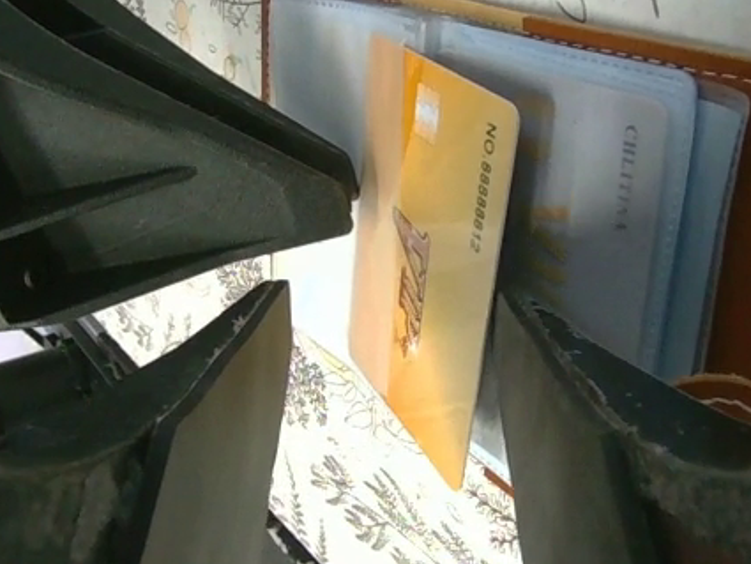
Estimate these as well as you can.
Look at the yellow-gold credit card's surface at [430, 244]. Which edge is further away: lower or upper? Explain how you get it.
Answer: Normal (right, down, forward): (-0.85, 0.20, -0.49)
Result: lower
